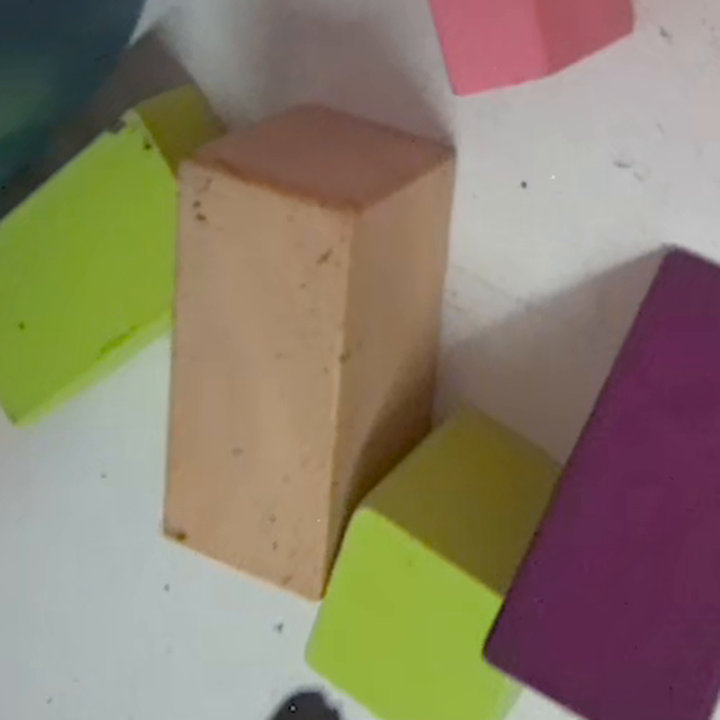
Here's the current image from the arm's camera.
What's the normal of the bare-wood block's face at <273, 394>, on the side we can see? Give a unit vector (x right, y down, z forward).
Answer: x=-0.56, y=0.40, z=-0.73
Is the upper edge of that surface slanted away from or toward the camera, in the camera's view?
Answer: toward the camera
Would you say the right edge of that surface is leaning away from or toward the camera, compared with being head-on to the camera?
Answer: toward the camera
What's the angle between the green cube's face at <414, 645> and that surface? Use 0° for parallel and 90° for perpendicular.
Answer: 2°
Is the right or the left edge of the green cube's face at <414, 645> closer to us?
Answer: the right edge
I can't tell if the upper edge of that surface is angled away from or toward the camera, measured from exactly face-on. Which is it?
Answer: toward the camera
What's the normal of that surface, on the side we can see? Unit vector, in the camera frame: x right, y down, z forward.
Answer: x=-0.57, y=0.42, z=-0.71
